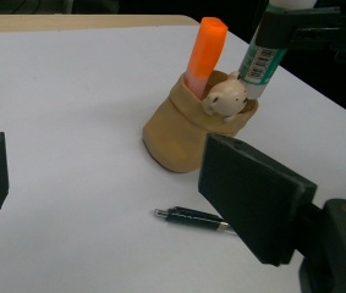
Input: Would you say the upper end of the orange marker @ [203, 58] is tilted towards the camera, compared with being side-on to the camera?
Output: yes
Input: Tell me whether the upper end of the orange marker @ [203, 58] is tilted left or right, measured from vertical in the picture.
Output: right
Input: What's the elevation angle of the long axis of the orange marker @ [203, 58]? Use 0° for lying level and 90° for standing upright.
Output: 81°
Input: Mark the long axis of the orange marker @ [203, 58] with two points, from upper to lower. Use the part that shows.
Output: [220, 18] and [189, 95]
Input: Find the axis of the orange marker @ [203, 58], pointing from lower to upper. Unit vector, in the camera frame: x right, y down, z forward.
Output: [0.29, -0.72, -0.63]
